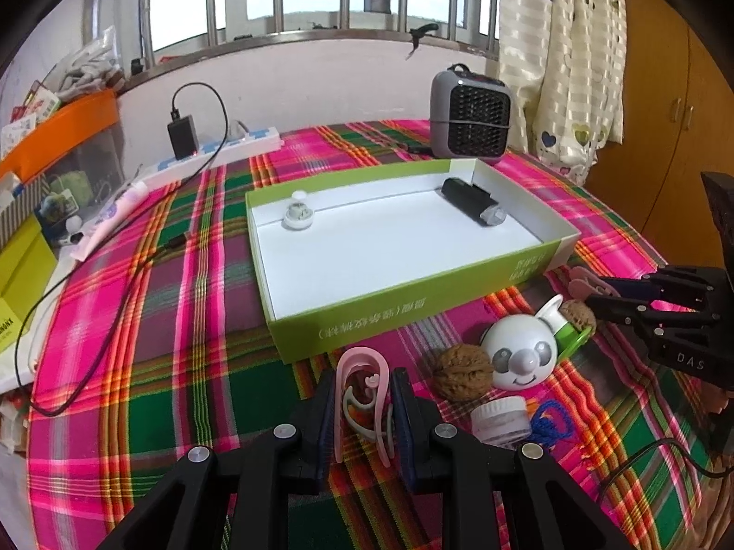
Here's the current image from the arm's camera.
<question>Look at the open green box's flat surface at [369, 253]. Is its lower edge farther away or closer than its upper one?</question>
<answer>Closer</answer>
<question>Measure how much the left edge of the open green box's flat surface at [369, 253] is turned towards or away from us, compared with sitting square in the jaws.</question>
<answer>0°</answer>
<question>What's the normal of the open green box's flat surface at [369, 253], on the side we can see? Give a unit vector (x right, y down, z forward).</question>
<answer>[0.02, -0.72, -0.70]</answer>
